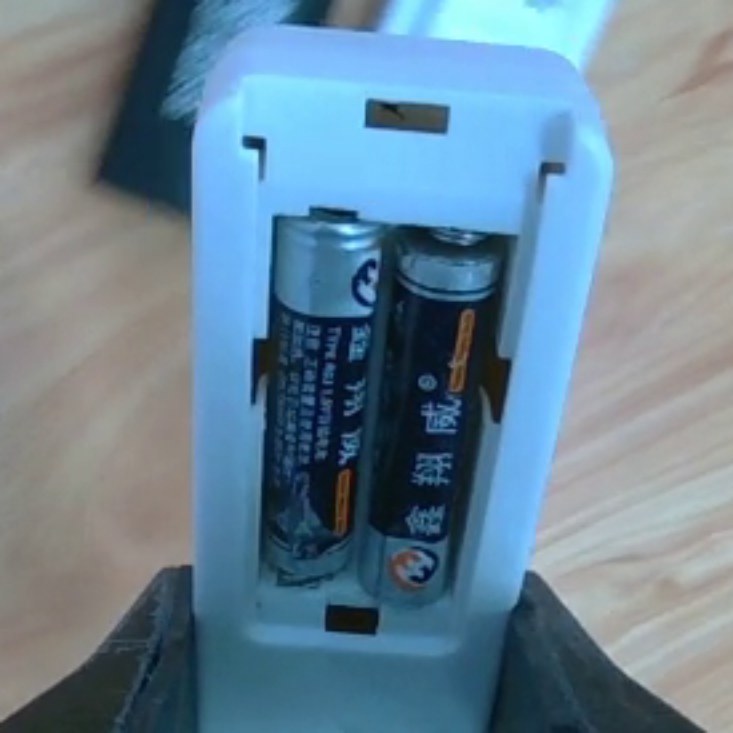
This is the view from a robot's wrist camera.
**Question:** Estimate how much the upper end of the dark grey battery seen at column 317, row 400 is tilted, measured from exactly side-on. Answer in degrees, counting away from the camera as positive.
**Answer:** -33

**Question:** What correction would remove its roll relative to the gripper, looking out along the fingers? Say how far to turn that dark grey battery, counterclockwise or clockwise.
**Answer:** turn it counterclockwise by 4°

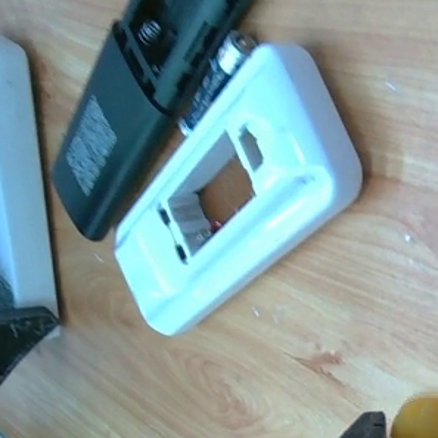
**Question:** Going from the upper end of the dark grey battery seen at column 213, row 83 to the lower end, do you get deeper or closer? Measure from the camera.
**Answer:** deeper

